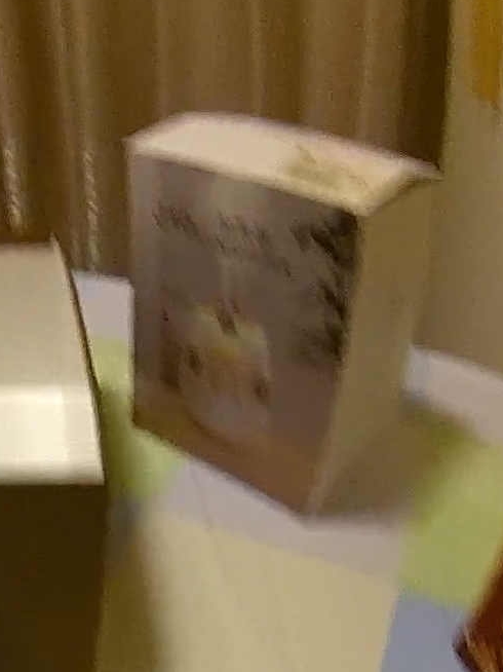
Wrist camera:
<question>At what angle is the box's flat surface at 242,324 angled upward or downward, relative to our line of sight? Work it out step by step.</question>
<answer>Normal (right, down, forward): x=-0.51, y=0.33, z=-0.80
Result: 22 degrees down.</answer>
